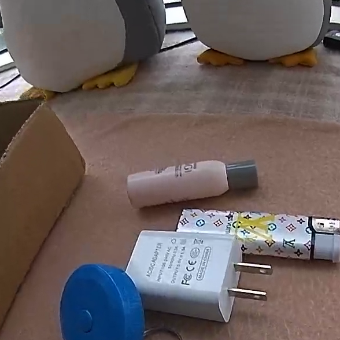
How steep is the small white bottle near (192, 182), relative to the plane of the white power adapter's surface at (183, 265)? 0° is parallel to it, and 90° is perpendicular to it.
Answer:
6 degrees
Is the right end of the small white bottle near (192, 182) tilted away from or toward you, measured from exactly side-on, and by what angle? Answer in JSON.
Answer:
{"direction": "toward", "degrees": 4}
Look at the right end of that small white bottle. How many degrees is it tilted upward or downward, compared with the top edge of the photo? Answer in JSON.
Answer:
{"direction": "up", "degrees": 8}
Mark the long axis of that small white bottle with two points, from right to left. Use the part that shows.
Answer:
(257, 174) and (127, 193)
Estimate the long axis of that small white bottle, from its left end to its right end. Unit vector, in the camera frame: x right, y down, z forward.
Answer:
(0.98, -0.16, -0.13)
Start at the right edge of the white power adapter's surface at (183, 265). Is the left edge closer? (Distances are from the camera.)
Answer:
no
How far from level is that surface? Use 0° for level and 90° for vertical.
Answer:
2 degrees
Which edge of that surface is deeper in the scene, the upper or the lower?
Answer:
the upper edge
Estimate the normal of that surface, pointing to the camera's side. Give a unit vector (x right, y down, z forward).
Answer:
(-0.31, -0.69, -0.65)
